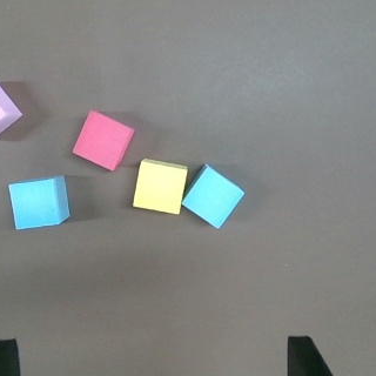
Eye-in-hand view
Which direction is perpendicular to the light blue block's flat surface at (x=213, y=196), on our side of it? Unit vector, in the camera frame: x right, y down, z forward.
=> x=-0.02, y=0.13, z=-0.99
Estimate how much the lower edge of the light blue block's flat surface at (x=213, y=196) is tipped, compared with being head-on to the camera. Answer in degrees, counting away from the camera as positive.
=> 8
